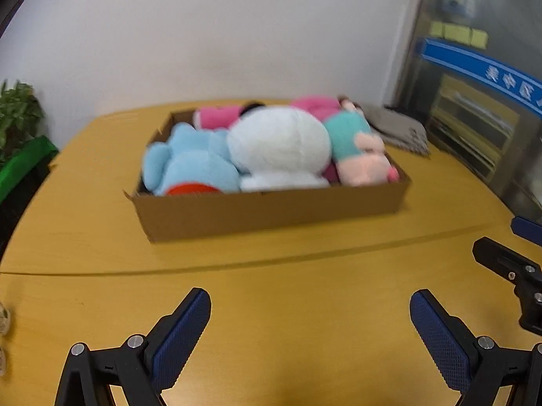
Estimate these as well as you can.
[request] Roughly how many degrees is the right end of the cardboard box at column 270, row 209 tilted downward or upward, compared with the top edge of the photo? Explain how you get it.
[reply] Ends: right column 412, row 196; left column 130, row 226
Result: 6 degrees upward.
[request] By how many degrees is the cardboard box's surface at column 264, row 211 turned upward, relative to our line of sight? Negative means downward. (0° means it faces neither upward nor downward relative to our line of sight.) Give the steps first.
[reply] Normal (right, down, forward): (0.22, 0.68, -0.70)
Result: -46
